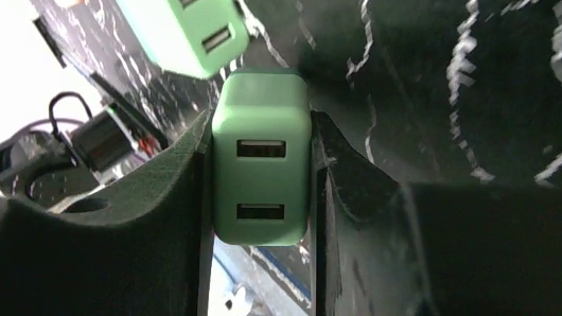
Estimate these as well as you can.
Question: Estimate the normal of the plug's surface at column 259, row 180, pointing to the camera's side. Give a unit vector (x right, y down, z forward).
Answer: [0.00, 0.38, -0.92]

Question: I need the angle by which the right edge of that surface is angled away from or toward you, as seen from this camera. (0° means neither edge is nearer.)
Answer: toward me by 3 degrees

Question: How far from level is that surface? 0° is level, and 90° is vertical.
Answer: 58 degrees

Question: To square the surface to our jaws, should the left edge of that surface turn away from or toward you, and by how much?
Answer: 0 degrees

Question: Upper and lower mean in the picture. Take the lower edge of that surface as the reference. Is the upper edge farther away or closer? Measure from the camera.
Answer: closer

